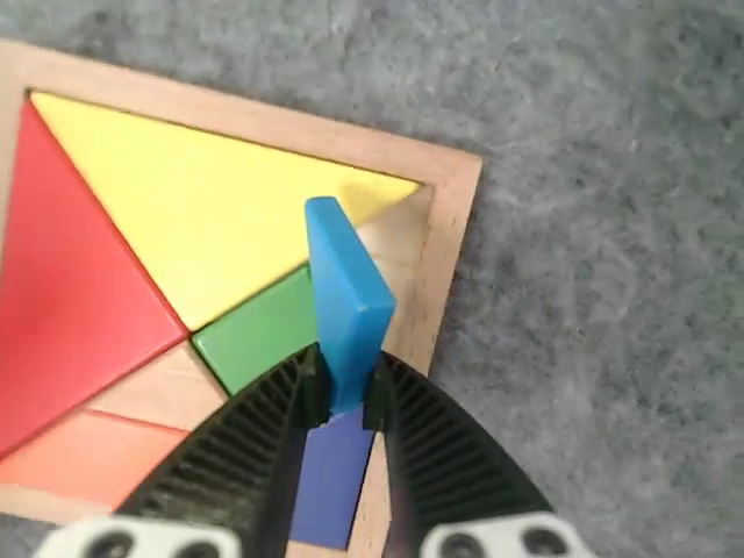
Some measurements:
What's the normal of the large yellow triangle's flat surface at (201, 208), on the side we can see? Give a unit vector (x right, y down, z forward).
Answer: (0.01, 0.16, -0.99)
